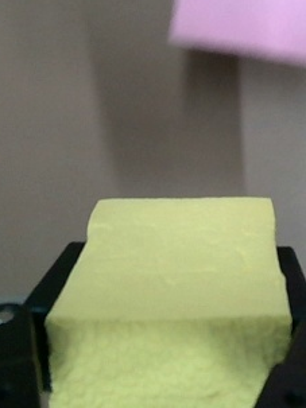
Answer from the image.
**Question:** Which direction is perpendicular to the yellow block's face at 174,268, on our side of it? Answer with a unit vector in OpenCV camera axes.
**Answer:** x=-0.04, y=-0.91, z=-0.41

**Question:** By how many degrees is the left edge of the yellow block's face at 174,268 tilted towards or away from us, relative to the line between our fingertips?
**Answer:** Towards us by 1 degree.

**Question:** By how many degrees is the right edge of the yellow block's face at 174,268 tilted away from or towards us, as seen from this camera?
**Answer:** Towards us by 3 degrees.

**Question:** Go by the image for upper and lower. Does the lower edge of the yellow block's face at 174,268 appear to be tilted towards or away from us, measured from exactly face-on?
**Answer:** Towards us.

